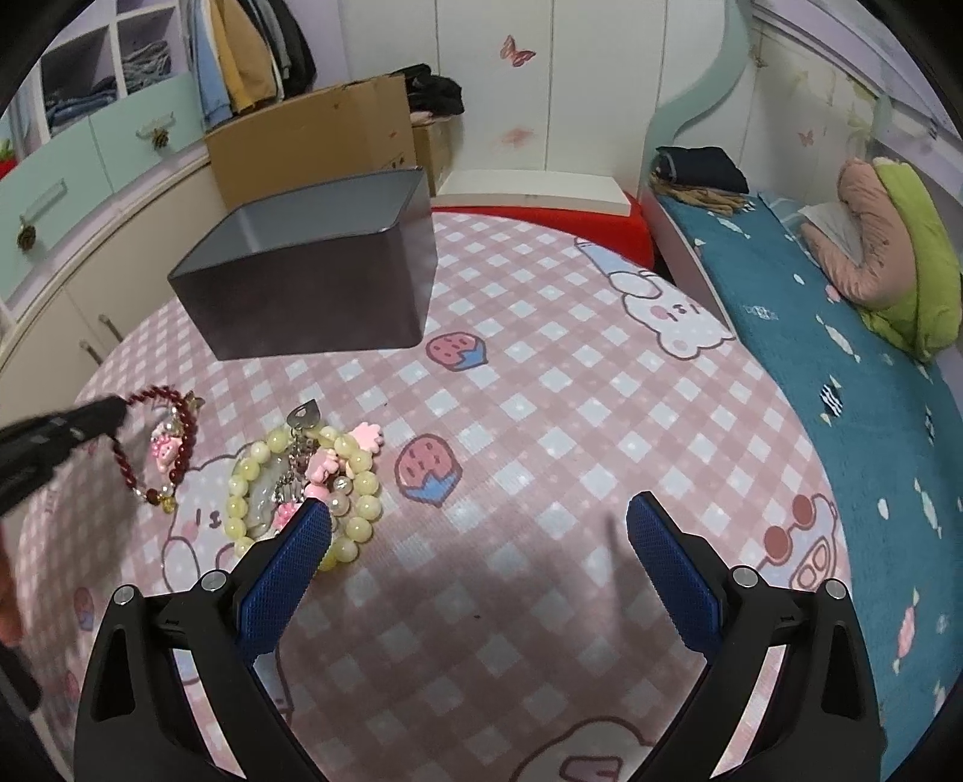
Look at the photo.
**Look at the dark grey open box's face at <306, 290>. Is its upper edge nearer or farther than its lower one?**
nearer

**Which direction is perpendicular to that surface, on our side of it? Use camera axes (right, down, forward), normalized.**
(-0.01, 0.78, -0.63)

